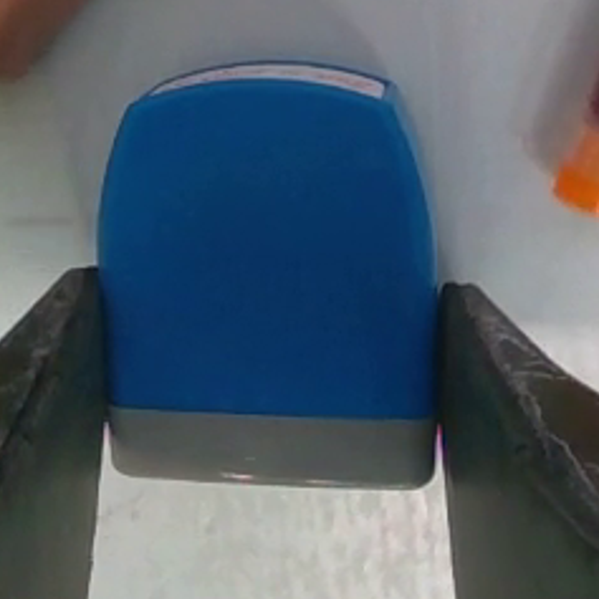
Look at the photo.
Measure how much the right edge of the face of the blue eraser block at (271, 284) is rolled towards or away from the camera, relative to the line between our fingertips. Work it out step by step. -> Normal (right, down, forward): x=-0.01, y=0.20, z=-0.98
Line between the fingertips: x=1.00, y=-0.01, z=0.00
Result: 0 degrees
